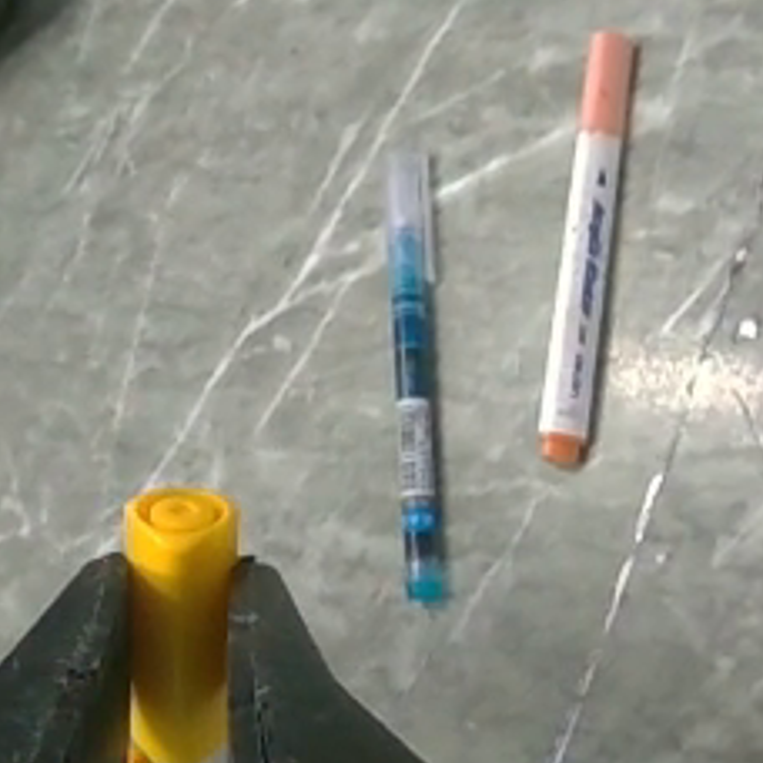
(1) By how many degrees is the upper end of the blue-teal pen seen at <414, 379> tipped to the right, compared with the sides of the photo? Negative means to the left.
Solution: -2
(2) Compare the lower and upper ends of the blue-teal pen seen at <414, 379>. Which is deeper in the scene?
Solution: upper
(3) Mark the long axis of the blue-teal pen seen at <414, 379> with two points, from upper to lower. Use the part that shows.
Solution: <406, 151> and <422, 604>
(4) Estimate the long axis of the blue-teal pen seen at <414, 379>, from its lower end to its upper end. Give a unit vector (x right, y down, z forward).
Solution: x=-0.03, y=-0.95, z=0.32
